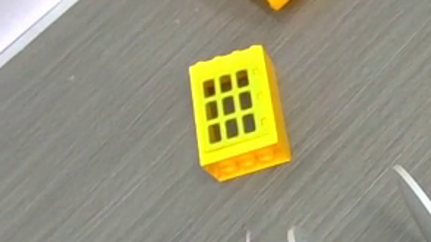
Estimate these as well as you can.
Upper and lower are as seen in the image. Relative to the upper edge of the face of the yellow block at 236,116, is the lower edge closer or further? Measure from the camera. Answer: Closer.
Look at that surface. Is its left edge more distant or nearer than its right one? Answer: More distant.
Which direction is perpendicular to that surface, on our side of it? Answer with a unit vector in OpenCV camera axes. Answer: x=-0.41, y=-0.48, z=-0.77
